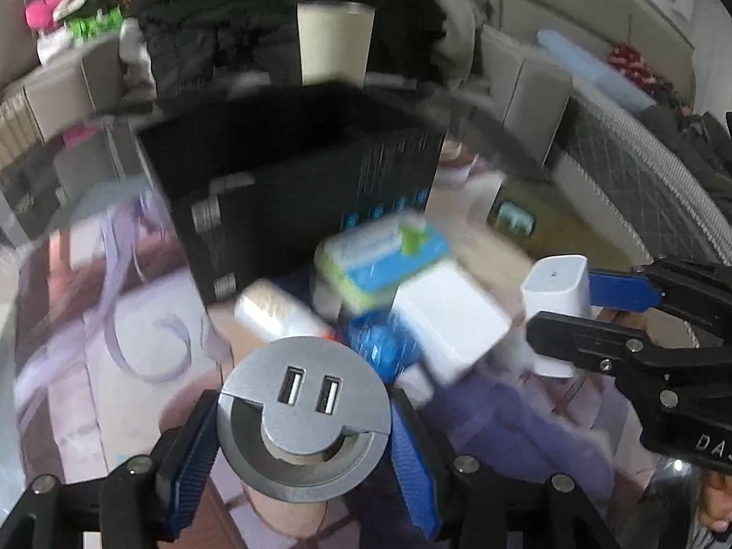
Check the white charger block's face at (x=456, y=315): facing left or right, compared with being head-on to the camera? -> right
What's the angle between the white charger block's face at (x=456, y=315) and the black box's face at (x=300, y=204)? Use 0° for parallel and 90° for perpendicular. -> 90°
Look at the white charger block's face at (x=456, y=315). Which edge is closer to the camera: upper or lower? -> lower
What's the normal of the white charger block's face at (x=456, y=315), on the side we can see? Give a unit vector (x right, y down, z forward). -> x=0.13, y=-0.65, z=-0.75
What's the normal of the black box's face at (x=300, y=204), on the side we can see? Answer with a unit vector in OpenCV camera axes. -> x=0.61, y=0.65, z=-0.46
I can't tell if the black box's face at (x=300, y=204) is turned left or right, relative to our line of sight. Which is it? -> right
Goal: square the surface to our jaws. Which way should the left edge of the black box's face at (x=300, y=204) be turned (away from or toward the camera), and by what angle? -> turn it away from the camera by 32°
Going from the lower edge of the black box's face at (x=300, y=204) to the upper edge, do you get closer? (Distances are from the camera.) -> yes
